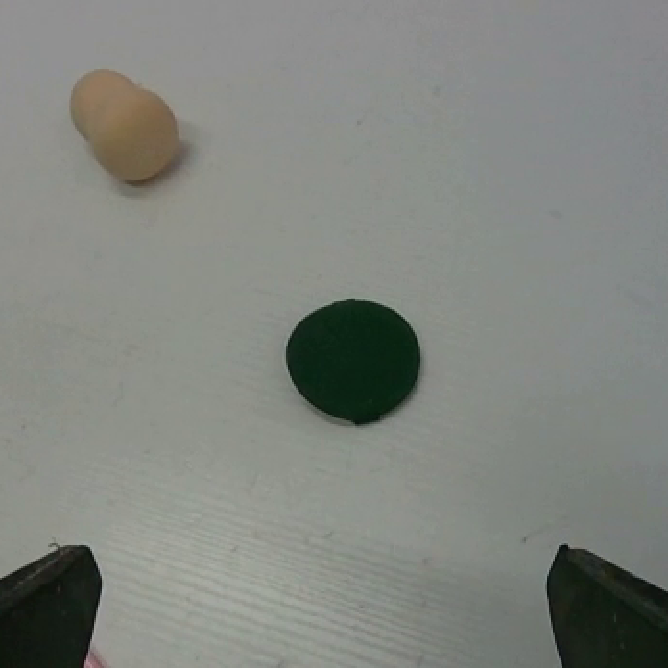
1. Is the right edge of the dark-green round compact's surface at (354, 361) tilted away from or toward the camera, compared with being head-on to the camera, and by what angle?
Toward by 2 degrees
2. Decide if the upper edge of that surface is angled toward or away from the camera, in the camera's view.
Away
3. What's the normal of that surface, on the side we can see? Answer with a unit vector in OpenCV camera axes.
(-0.05, -0.47, -0.88)
